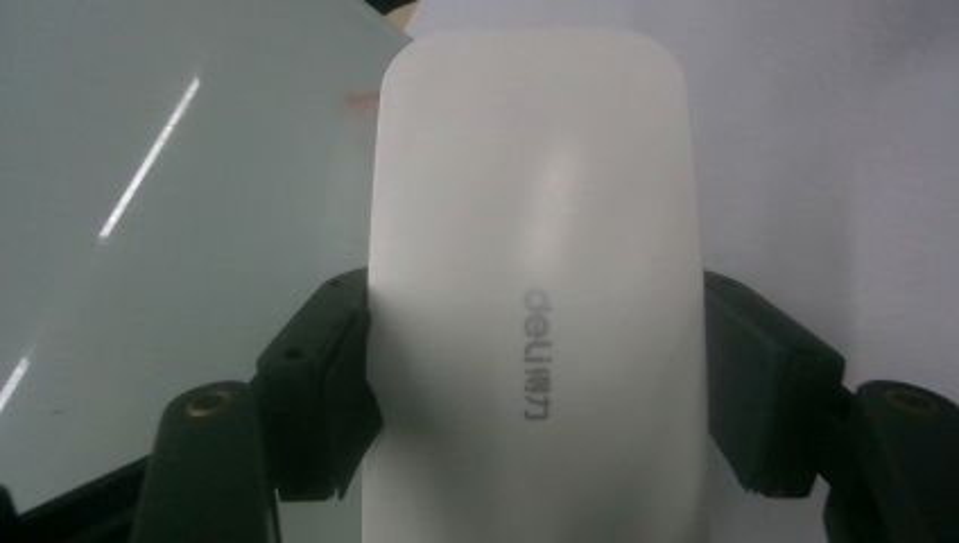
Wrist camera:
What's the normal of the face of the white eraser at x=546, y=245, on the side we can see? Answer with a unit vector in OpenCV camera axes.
[-0.04, -0.19, -0.98]
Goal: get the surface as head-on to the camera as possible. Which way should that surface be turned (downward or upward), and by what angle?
turn it down by 14°
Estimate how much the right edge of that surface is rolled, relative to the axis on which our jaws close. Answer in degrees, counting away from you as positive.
-2
